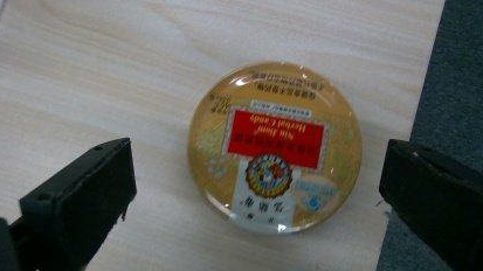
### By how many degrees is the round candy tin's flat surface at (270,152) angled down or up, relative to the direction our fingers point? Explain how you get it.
Normal (right, down, forward): x=-0.07, y=-0.04, z=-1.00
Fingers: x=-0.03, y=-0.33, z=0.94
Result: up by 21 deg

